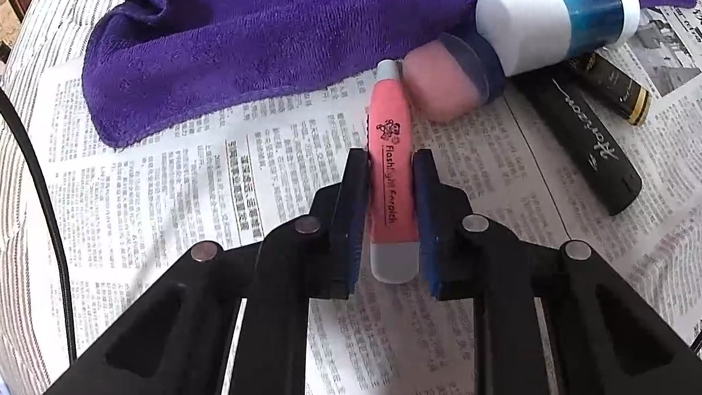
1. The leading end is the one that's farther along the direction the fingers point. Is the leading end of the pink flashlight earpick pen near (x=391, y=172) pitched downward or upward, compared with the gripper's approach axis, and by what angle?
47 degrees up
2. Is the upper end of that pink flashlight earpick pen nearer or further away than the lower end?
further away
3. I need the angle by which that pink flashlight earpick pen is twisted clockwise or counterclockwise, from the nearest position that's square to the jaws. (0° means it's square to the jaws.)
3 degrees CCW
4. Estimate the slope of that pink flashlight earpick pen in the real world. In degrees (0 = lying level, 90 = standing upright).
3 degrees
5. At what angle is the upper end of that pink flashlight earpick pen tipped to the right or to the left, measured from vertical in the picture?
2 degrees left
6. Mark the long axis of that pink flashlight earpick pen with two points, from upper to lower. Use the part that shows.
(x=387, y=60) and (x=396, y=284)
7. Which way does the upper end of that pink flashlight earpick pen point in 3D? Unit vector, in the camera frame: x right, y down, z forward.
(0.00, -0.99, 0.12)
